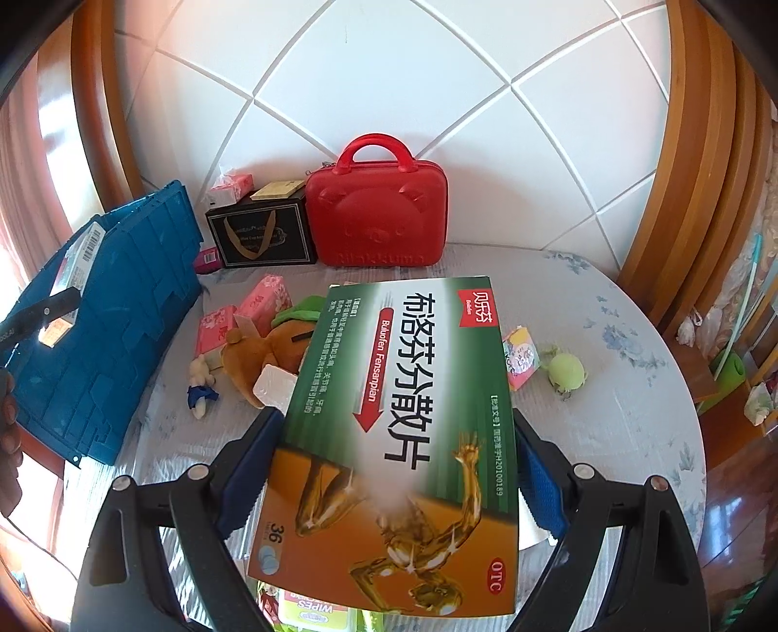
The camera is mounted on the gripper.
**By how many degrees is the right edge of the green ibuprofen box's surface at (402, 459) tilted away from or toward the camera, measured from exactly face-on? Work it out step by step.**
Normal (right, down, forward): (-0.13, -0.69, -0.71)
Result: toward the camera by 5°

